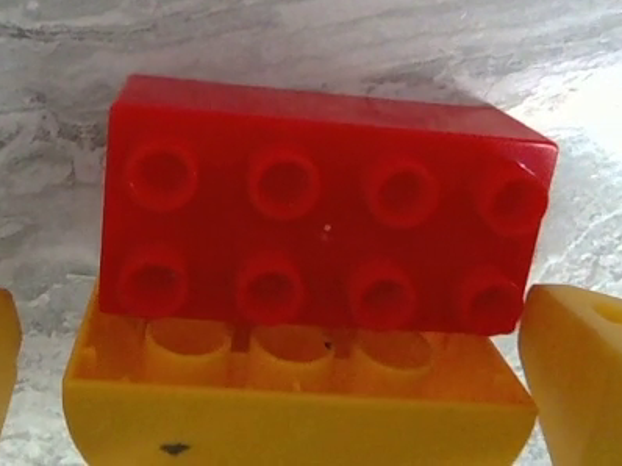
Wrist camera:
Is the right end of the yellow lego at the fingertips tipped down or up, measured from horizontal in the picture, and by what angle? Down by 4°.
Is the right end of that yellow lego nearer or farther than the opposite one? Farther.
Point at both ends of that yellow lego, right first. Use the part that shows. 535,411 and 63,377
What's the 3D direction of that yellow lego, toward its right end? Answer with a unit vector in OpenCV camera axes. (0.98, 0.08, 0.18)
